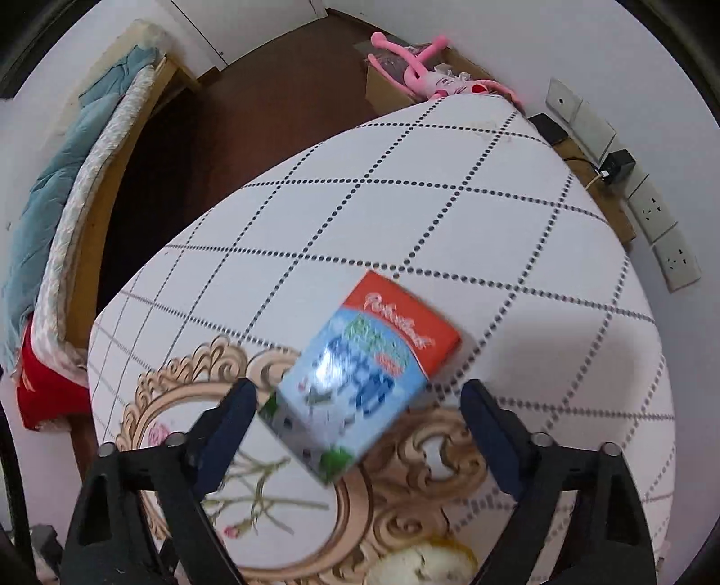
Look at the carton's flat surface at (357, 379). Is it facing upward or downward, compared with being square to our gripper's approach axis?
up

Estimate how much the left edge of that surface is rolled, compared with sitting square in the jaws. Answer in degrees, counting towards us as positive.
-15

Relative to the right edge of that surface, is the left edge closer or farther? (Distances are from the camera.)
farther

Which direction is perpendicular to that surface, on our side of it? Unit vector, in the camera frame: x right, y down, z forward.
[-0.24, -0.26, -0.93]

